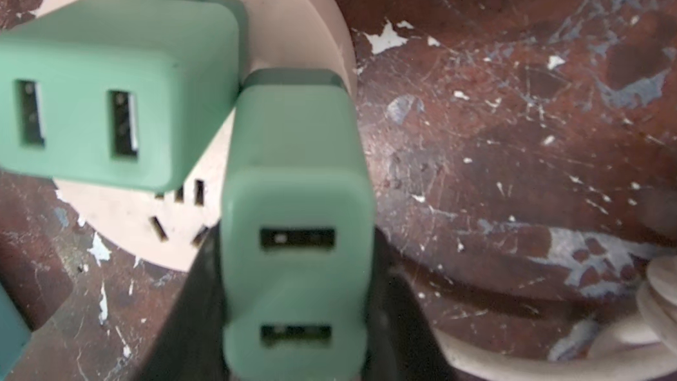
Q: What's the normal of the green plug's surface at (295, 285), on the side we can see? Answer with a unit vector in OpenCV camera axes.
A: (0.08, 0.57, -0.82)
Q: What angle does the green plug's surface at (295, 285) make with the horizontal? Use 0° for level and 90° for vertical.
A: 8 degrees.
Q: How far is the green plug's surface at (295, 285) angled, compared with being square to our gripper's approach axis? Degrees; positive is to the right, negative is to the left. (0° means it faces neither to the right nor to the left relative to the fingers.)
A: -2
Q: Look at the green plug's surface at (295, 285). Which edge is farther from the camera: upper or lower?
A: Lower.
